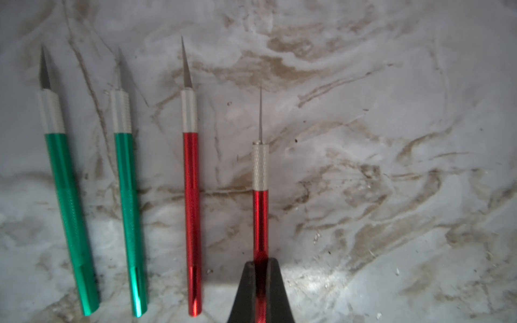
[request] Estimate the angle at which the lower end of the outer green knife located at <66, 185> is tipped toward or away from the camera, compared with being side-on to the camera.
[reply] away from the camera by 3°
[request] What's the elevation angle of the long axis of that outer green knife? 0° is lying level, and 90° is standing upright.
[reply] 1°
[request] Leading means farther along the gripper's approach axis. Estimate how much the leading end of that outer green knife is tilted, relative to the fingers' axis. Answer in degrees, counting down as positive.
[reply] -68
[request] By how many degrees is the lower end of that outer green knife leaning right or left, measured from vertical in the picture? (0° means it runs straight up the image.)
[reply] right by 12°
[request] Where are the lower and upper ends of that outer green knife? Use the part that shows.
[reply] <92, 313> and <36, 45>
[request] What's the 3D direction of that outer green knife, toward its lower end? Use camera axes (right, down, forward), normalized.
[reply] x=0.12, y=0.99, z=0.06
